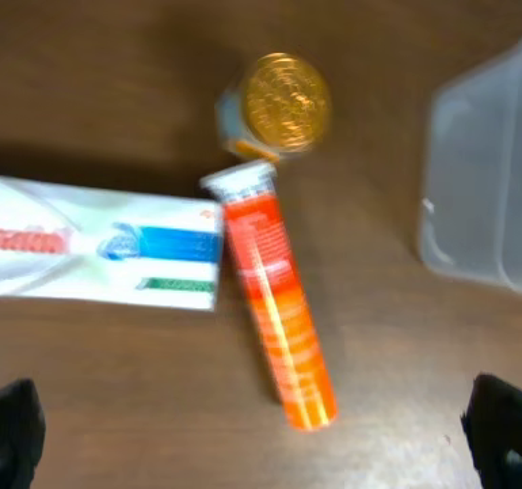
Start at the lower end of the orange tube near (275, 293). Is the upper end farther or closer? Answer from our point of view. closer
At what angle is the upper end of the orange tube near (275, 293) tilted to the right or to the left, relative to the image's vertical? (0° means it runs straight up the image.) 18 degrees left
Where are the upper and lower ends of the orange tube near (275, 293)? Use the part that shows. (235, 167) and (318, 428)
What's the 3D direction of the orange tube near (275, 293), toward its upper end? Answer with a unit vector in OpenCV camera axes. (-0.30, -0.94, -0.16)
